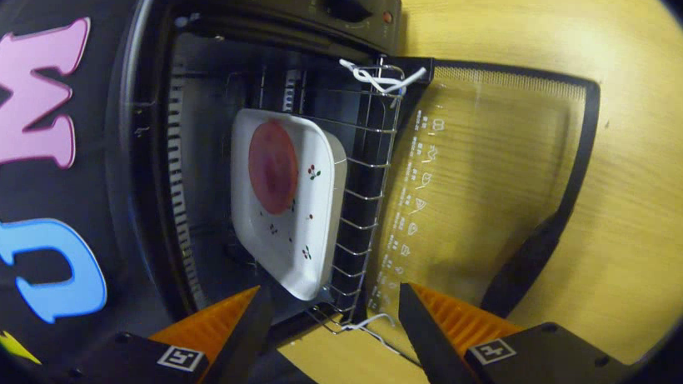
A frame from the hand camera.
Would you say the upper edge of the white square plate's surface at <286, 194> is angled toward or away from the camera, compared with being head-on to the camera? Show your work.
Normal (right, down, forward): (-0.65, 0.17, -0.74)
Result: toward

